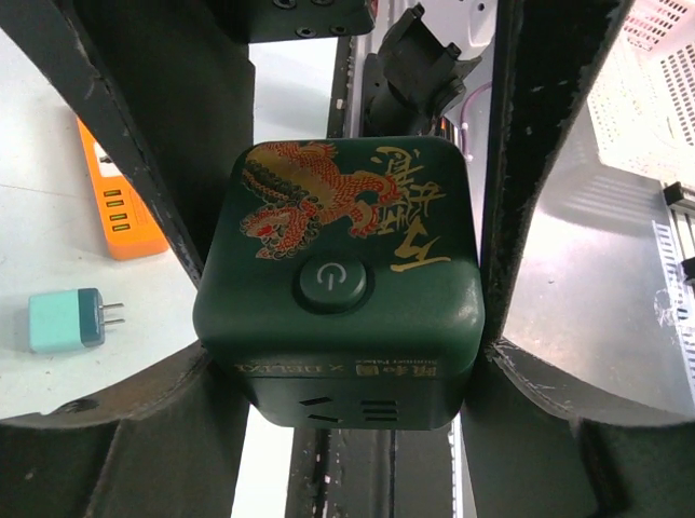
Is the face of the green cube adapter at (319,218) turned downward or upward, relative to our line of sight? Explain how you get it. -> Normal (right, down, forward): (-0.10, -0.56, -0.82)
Result: upward
